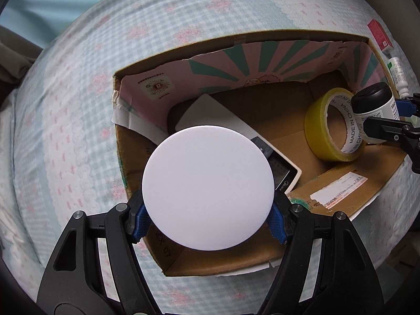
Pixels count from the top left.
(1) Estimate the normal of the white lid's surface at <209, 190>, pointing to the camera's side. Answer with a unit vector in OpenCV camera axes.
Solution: x=-0.04, y=0.02, z=-1.00
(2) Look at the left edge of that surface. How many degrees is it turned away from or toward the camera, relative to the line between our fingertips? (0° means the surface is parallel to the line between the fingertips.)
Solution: Away from the camera by 3°.
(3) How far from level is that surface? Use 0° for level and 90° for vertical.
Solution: 3°.
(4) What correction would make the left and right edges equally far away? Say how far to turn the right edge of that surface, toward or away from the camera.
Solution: Turn it away from the camera by 3°.
